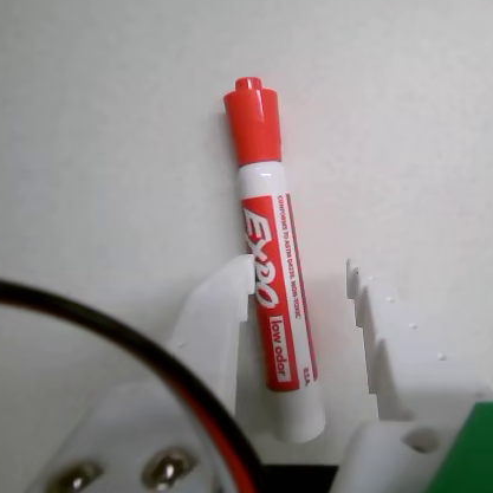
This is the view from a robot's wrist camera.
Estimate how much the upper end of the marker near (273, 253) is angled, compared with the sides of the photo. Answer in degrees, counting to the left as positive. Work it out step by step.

Ends: upper (247, 77); lower (301, 442)
Result: 8

